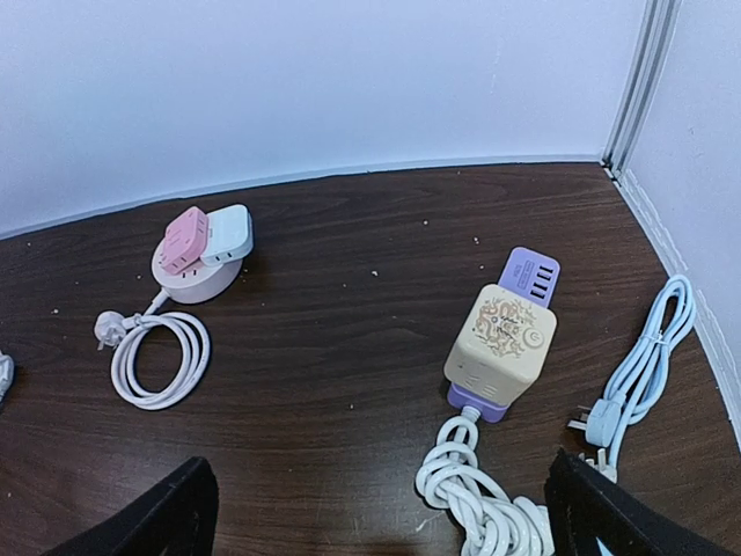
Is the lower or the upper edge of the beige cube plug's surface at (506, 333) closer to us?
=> the lower edge
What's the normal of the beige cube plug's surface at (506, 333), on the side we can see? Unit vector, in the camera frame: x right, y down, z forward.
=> (-0.04, -0.55, -0.84)
